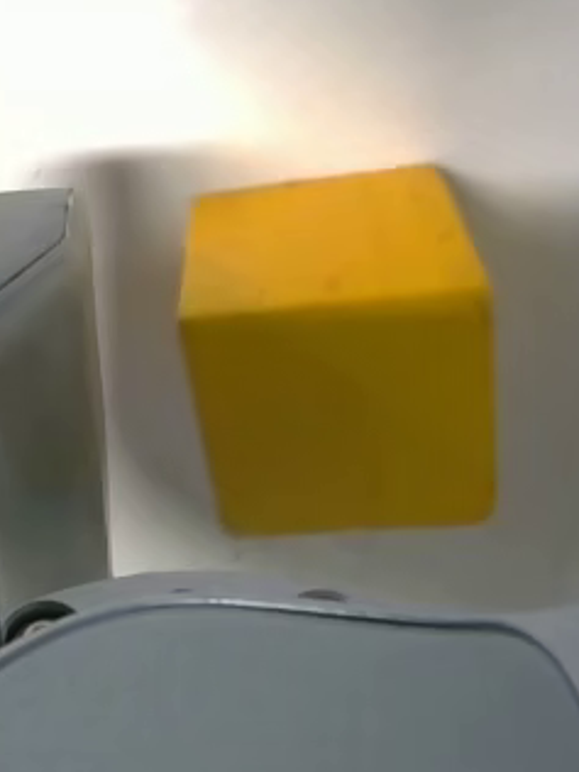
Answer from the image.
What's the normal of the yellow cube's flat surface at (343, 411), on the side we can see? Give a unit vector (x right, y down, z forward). [0.07, 0.47, -0.88]
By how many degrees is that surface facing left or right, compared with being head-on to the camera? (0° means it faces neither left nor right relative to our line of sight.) right by 7°
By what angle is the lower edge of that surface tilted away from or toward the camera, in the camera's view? away by 30°
